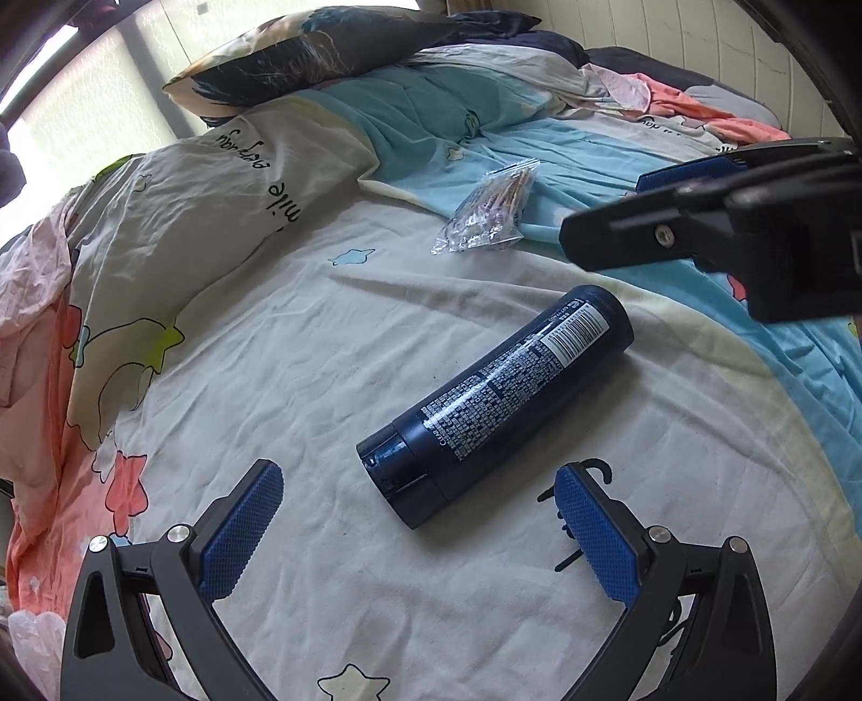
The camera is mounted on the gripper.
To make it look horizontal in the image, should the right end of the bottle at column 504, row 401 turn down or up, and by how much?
Turn it down by 40°
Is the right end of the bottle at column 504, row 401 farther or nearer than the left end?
Farther
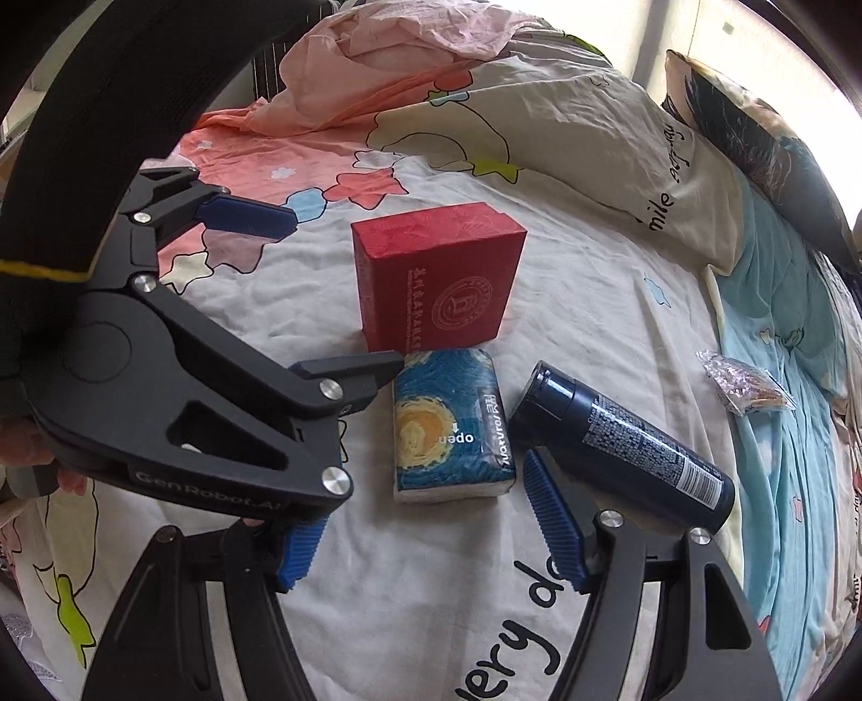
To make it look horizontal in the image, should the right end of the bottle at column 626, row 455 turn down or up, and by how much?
Turn it up by 32°
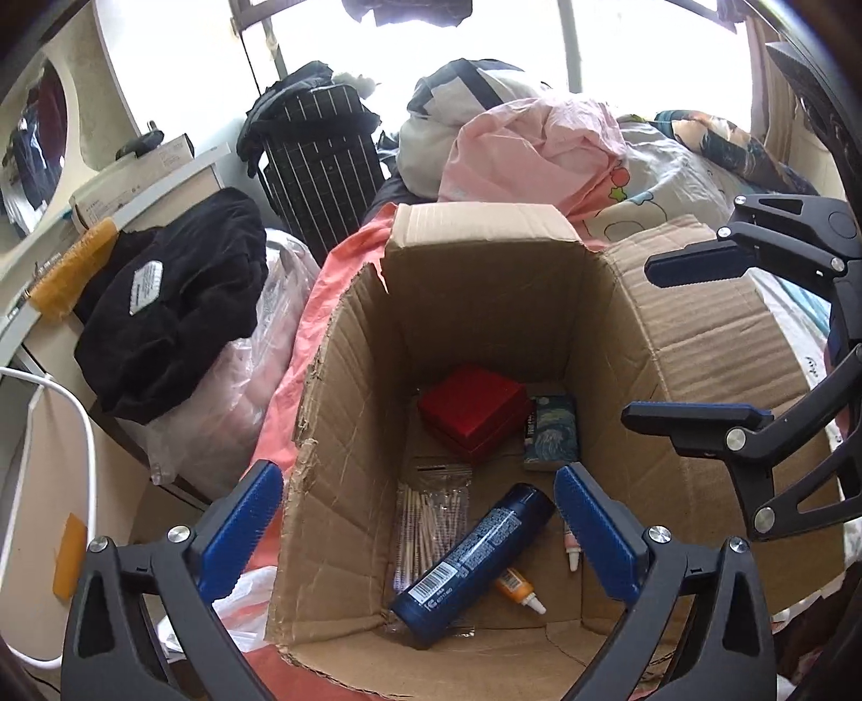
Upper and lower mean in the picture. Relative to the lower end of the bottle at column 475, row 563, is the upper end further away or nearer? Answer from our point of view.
Further away
